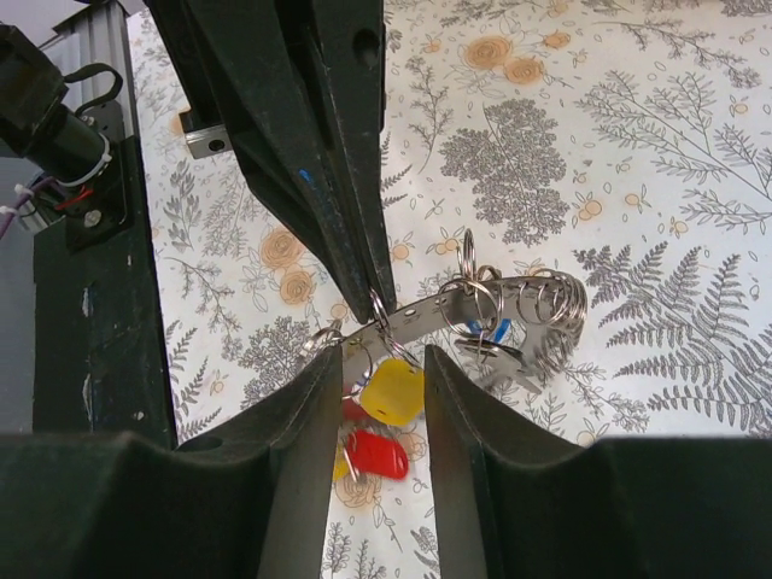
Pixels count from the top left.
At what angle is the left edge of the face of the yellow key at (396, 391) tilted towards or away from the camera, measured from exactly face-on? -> 2° towards.
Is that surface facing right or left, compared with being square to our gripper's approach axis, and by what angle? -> 1° right.
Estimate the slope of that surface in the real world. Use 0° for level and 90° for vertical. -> 51°.
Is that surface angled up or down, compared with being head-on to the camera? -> Down.
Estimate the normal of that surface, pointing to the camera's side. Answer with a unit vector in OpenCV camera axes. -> (0.00, 0.38, -0.92)
